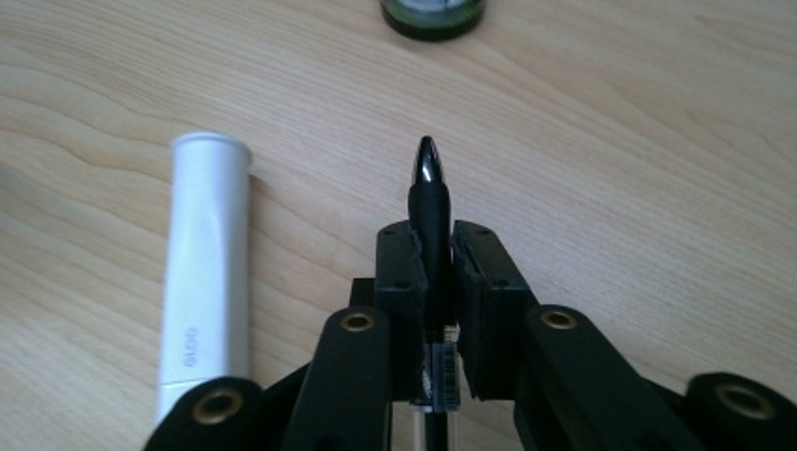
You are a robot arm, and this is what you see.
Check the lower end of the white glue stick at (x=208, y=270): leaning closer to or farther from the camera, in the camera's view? Closer.
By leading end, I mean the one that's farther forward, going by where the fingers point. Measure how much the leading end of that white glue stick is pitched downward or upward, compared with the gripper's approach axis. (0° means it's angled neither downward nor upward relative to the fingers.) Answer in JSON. {"direction": "up", "degrees": 52}
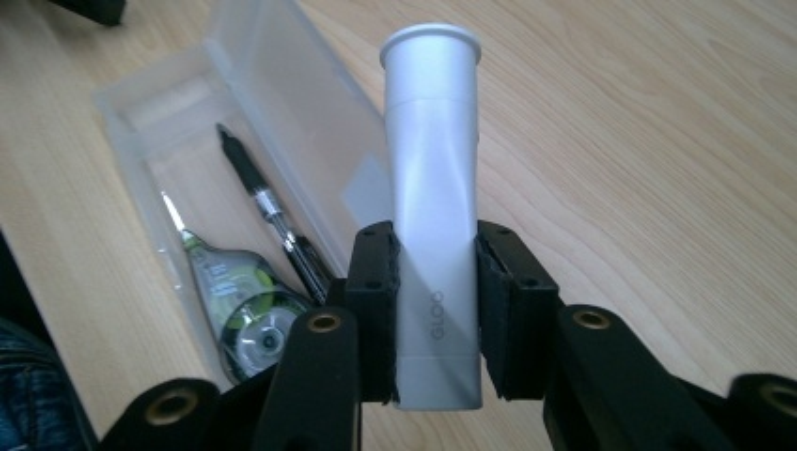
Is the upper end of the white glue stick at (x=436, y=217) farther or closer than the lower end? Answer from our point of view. Farther.
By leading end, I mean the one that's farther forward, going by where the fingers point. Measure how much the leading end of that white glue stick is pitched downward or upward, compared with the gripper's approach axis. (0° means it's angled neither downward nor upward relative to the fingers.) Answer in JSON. {"direction": "up", "degrees": 63}
